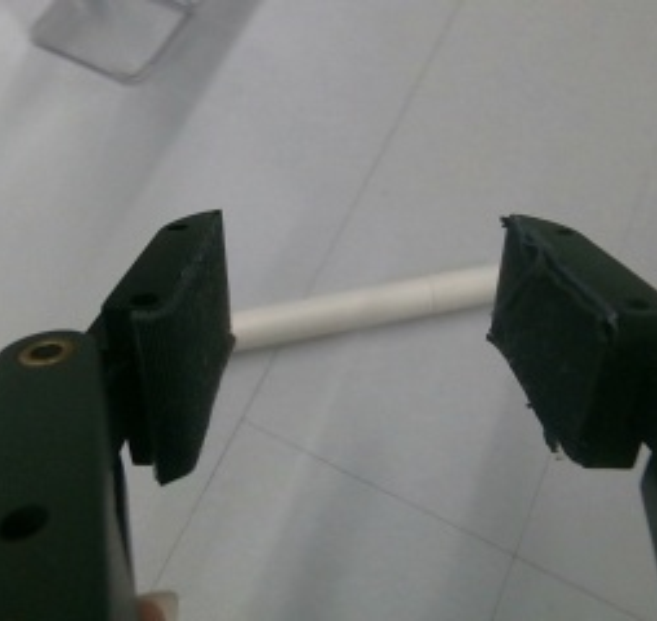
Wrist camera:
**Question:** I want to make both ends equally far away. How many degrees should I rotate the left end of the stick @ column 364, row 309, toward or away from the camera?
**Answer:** Turn it away from the camera by 6 degrees

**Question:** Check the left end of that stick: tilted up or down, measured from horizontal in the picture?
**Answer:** Down

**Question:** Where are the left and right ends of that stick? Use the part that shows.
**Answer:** column 231, row 337 and column 501, row 280

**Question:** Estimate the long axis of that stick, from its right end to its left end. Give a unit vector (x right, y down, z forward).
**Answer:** (-0.98, 0.21, -0.03)

